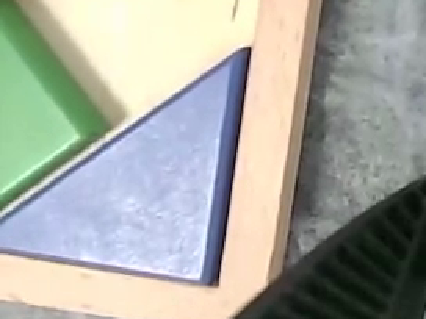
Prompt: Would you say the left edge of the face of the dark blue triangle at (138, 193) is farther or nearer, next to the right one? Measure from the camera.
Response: Farther.

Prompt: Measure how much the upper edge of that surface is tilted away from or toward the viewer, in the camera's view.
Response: Toward by 14°.

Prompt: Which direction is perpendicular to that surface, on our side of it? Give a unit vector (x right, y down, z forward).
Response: (-0.33, 0.19, -0.92)

